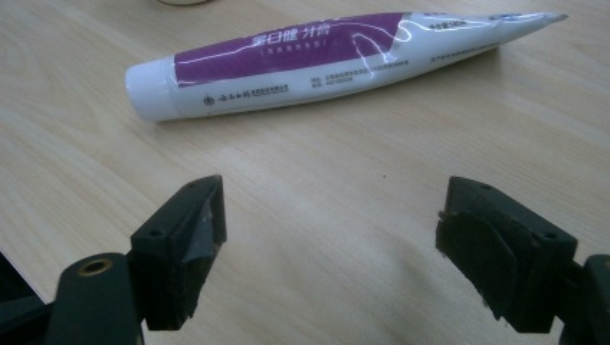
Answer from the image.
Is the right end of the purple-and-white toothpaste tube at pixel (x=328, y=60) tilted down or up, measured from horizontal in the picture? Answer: up
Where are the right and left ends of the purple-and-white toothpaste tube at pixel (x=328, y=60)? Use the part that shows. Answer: (x=565, y=17) and (x=129, y=97)
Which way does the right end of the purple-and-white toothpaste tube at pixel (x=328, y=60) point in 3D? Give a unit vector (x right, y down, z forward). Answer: (0.98, -0.18, 0.01)
